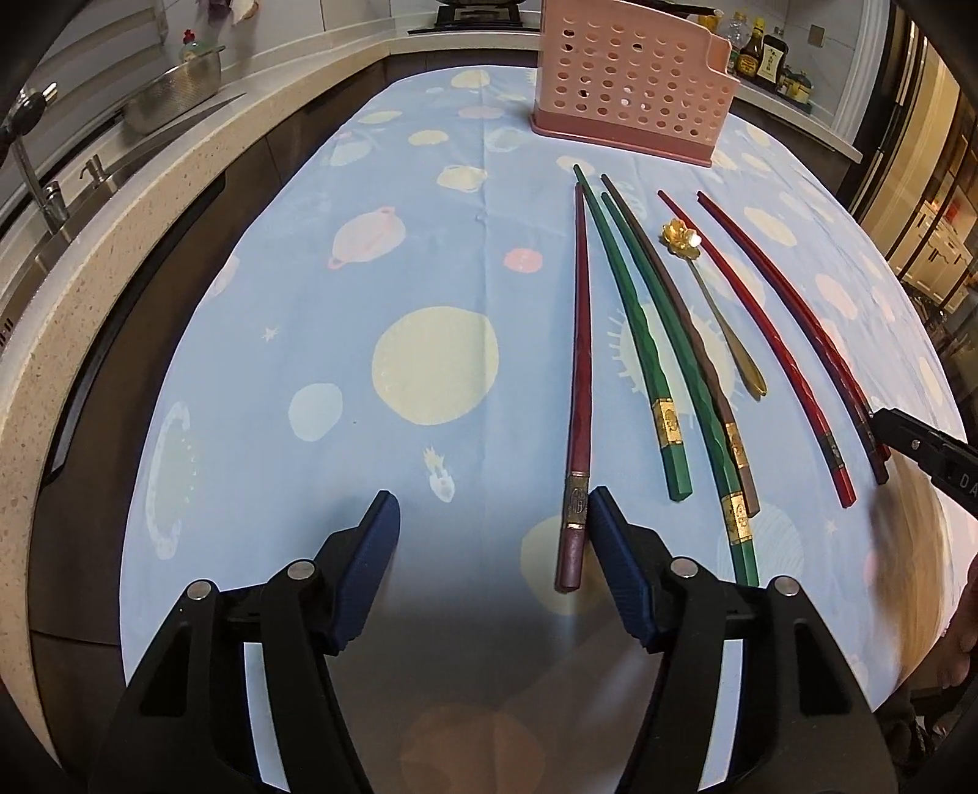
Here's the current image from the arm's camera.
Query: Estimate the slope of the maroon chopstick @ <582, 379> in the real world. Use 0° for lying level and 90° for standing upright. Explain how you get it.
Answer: Ends: upper <576, 165>; lower <566, 593>
Axis, lower to upper (right, down, forward): [0.15, -0.86, 0.49]
Up: [0.02, -0.48, -0.87]
Result: 1 deg
